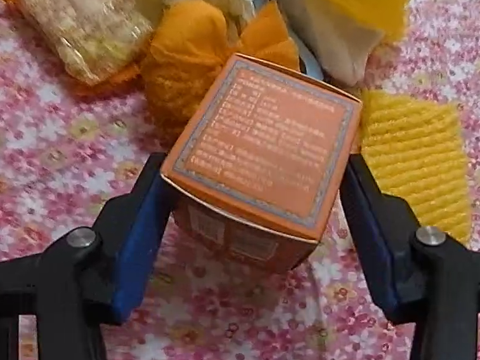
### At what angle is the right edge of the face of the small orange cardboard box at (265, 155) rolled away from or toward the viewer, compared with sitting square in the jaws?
Away by 5 degrees.

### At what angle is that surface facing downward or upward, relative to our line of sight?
Up by 25 degrees.

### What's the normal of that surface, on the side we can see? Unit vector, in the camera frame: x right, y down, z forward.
(0.05, -0.36, -0.93)

